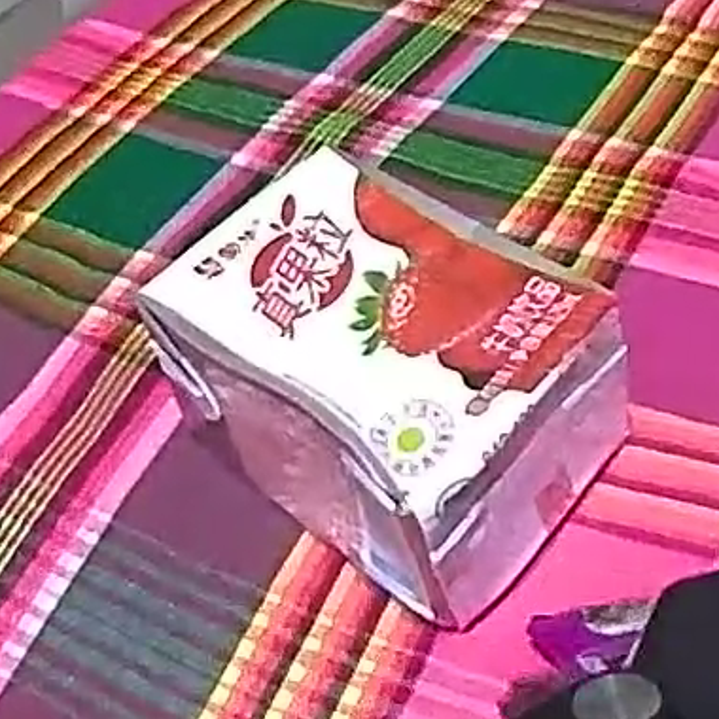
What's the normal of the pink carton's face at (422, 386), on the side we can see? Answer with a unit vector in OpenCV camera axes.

x=-0.22, y=-0.62, z=-0.75

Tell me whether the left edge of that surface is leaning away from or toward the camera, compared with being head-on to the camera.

Away.

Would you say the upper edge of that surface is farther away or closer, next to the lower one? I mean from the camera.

Farther away.

